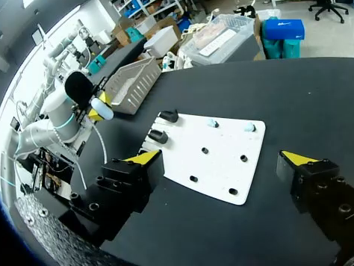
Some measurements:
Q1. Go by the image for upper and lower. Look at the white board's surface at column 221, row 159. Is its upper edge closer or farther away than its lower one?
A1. Farther away

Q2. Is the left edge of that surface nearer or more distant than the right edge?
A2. More distant

